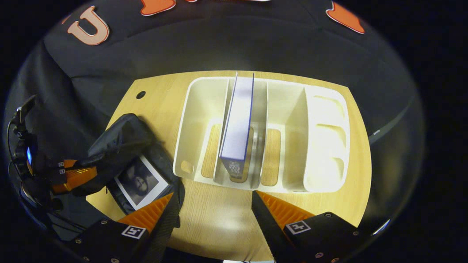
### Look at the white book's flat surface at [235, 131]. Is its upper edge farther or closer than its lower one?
Farther

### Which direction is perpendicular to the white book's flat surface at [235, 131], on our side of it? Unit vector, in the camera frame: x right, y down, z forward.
(0.10, -0.49, -0.87)

